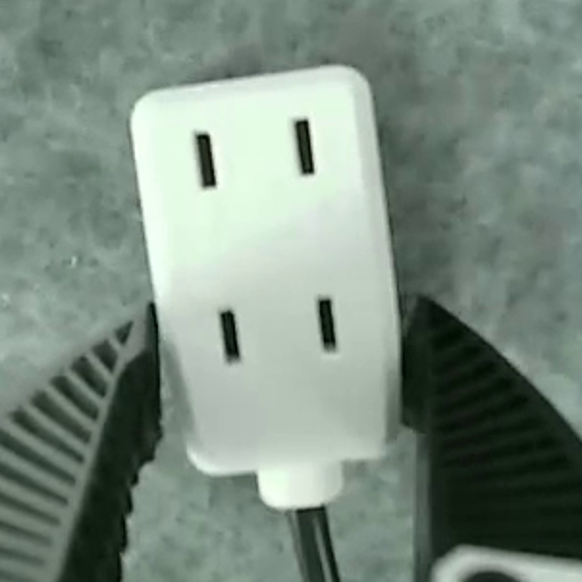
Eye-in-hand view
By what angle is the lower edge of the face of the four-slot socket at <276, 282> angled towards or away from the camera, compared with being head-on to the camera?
away by 18°

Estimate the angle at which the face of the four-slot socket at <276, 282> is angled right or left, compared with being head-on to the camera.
right by 2°

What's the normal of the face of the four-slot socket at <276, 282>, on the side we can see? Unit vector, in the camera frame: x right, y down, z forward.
(0.06, 0.32, -0.94)

